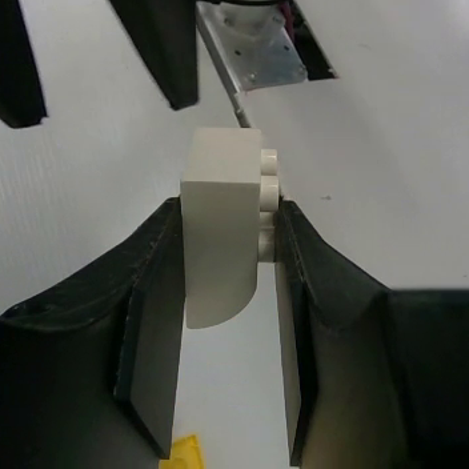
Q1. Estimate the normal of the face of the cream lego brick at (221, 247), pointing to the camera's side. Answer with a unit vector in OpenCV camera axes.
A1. [-0.07, 0.60, -0.80]

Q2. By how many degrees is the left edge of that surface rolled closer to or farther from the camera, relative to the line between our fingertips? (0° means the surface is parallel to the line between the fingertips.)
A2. 2° farther

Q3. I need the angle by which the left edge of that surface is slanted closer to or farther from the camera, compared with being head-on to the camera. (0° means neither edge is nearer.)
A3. 6° farther

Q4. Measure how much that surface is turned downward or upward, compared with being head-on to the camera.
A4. 38° down

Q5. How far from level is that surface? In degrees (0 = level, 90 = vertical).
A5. 63°

